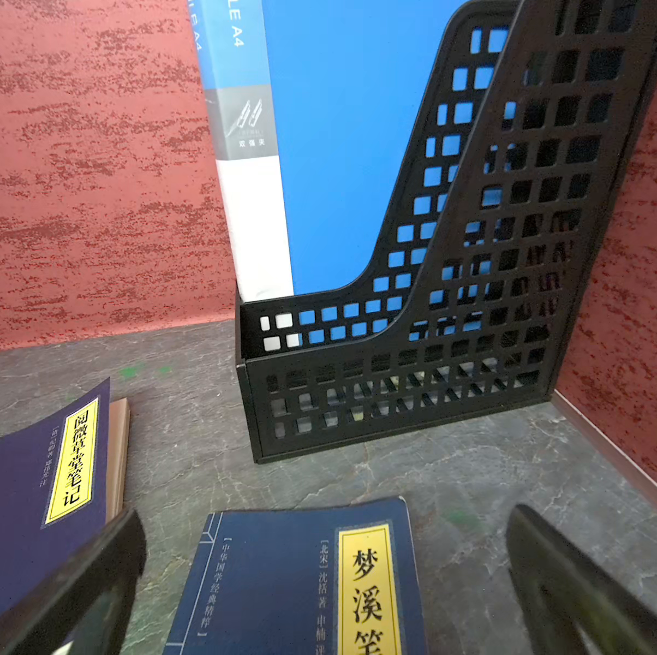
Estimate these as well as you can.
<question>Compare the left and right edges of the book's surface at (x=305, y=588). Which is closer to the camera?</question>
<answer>The right edge.</answer>
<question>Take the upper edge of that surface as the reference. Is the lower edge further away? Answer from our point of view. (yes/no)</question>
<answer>No.</answer>
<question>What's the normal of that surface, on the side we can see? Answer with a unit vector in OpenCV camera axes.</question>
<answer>[-0.18, -0.86, -0.48]</answer>
